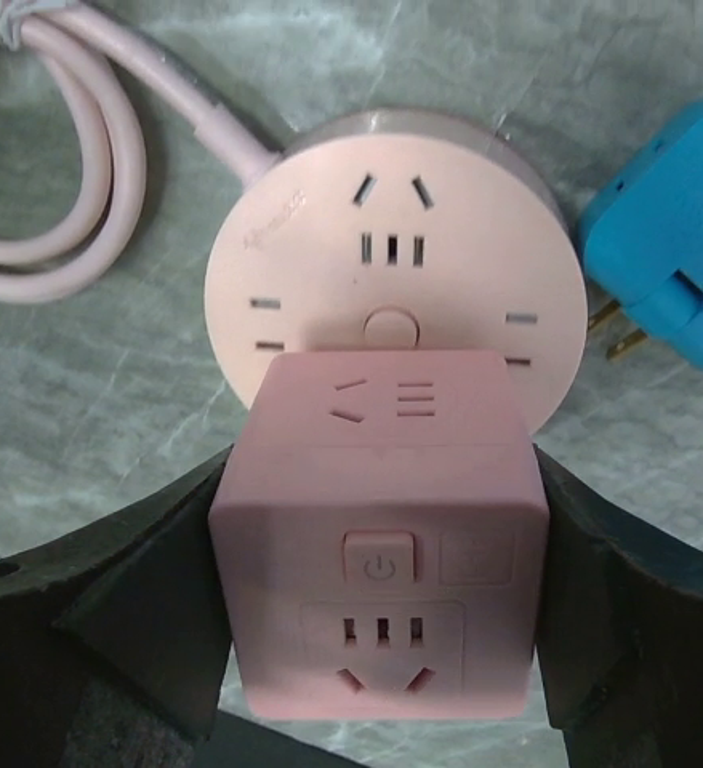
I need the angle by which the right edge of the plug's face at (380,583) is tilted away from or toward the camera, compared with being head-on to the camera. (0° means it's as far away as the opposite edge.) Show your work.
Normal (right, down, forward): (-0.09, 0.39, -0.92)
Result: 4° toward the camera
